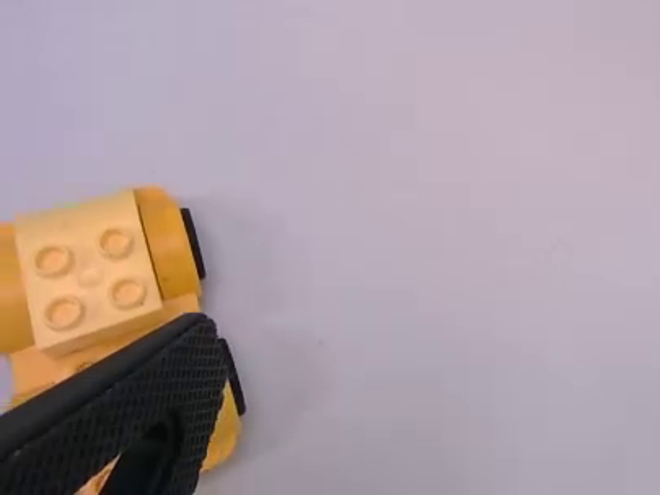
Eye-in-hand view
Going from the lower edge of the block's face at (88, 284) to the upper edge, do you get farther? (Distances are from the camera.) Yes.
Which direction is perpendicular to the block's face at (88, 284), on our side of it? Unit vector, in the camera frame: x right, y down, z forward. x=0.16, y=-0.29, z=-0.94
